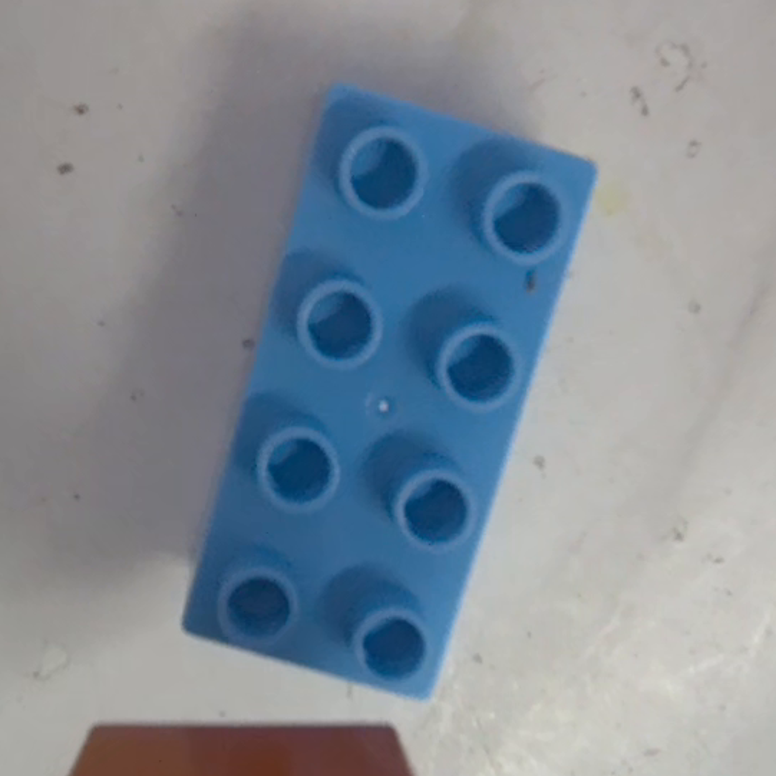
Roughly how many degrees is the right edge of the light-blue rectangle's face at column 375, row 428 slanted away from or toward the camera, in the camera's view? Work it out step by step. Normal (right, down, forward): (0.13, 0.21, -0.97)
Result: 7 degrees away
